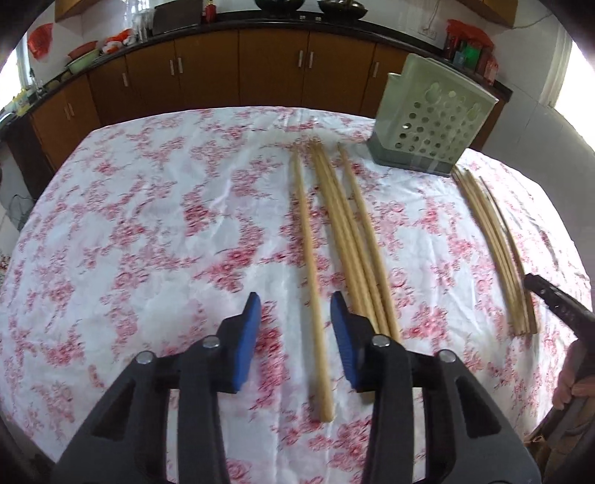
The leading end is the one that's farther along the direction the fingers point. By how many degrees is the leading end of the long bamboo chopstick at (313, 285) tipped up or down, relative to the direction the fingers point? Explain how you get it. Ends: upper (295, 147); lower (327, 422)
Axis, lower to upper (right, down, forward): (-0.08, -0.84, 0.54)
Fingers: (-0.02, -0.26, 0.97)
Result: 42 deg up
